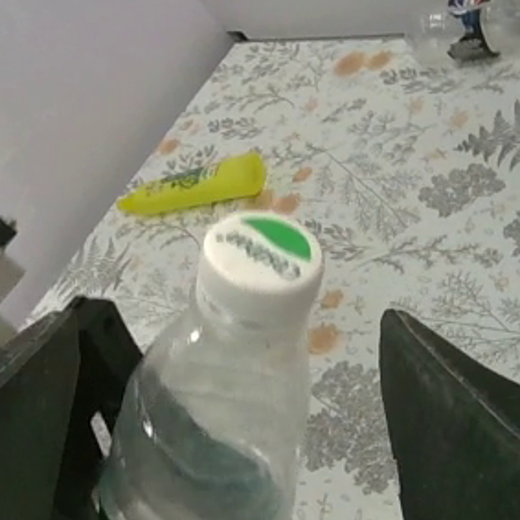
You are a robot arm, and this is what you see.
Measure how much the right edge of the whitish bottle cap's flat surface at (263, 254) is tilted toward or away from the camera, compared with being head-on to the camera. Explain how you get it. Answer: Normal (right, down, forward): x=0.10, y=-0.62, z=-0.78
Result: Away by 8 degrees
